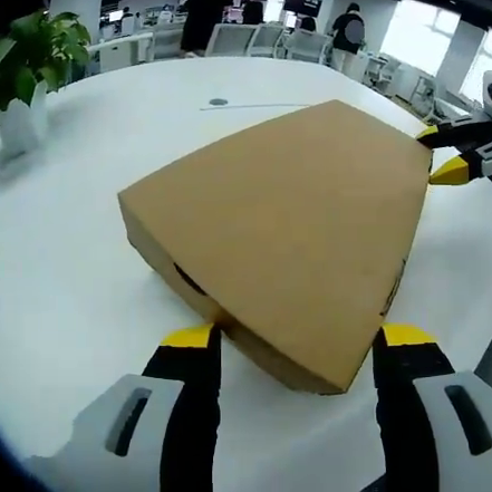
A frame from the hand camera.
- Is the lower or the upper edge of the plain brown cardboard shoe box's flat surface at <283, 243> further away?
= upper
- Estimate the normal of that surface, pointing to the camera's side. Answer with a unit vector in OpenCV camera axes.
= (0.03, -0.56, -0.83)
